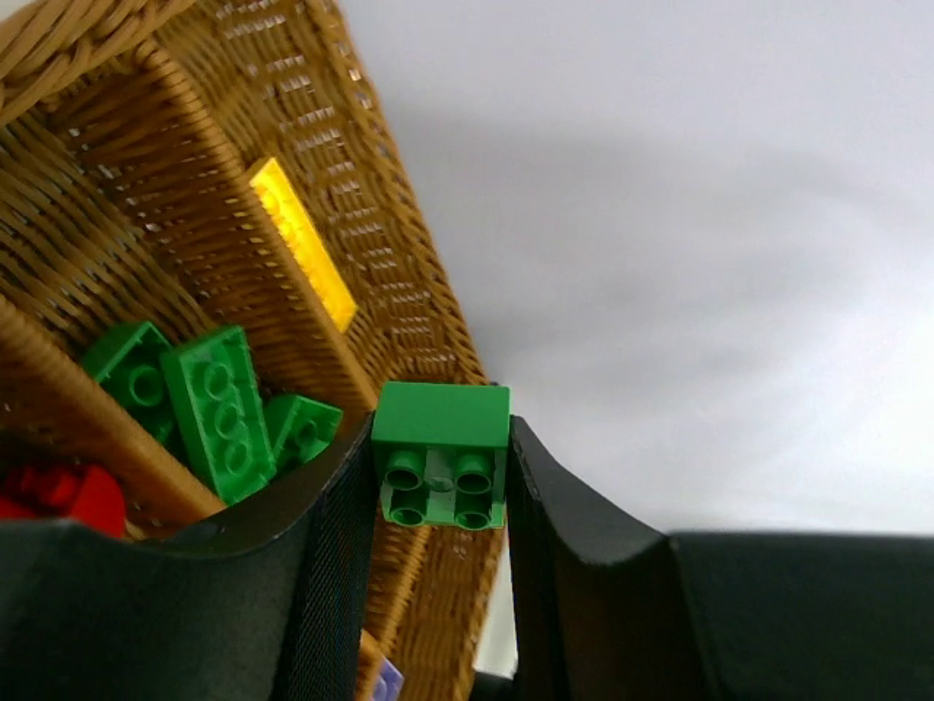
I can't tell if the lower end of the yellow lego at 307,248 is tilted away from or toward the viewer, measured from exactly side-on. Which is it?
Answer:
Away
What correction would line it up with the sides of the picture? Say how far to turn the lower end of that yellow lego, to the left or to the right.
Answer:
Turn it 30° left
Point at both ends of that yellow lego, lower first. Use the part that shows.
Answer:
351,327 and 259,163
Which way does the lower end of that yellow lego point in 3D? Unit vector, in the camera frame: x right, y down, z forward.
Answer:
[0.27, 0.69, 0.67]
